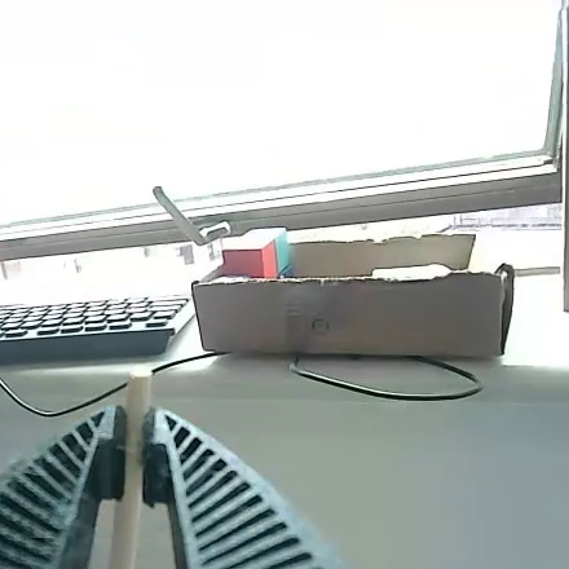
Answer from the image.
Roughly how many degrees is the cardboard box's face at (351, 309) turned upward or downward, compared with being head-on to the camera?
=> 28° down.
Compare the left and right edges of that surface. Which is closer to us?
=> Right.
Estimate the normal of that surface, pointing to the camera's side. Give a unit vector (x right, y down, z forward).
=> x=-0.23, y=0.43, z=-0.87
